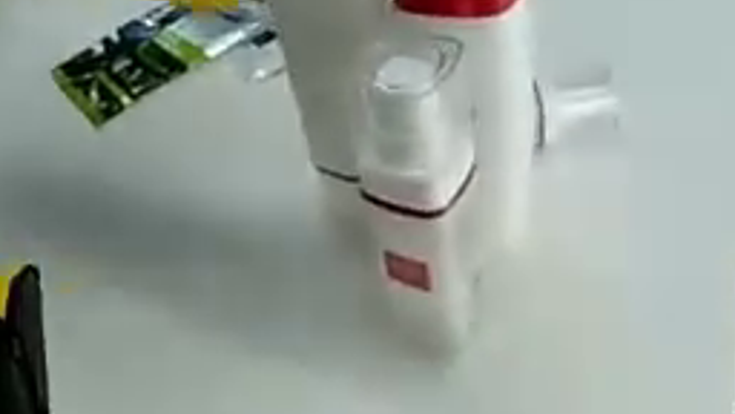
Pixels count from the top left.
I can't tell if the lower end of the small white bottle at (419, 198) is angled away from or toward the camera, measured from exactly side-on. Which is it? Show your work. Ends: lower (436, 353); upper (402, 42)
Axis, upper to lower (right, down, forward): x=0.13, y=0.74, z=0.66
Result: away from the camera
